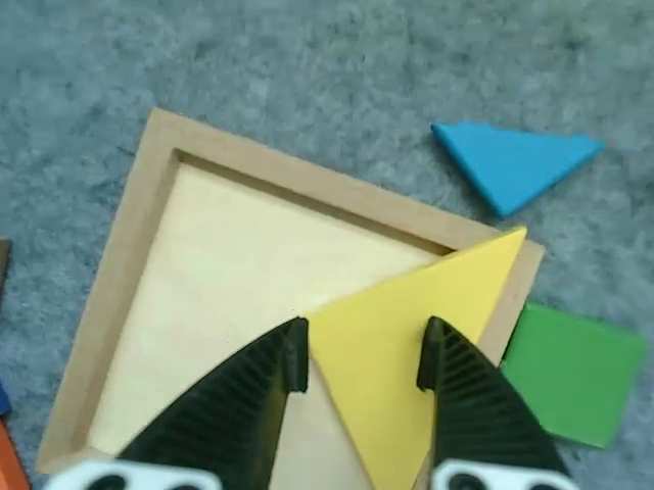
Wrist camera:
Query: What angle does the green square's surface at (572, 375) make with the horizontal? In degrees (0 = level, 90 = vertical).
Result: 3 deg
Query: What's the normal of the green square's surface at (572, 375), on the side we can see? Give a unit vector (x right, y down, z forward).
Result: [-0.13, 0.05, -0.99]
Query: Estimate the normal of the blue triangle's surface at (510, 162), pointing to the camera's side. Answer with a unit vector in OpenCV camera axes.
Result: [-0.12, 0.00, -0.99]
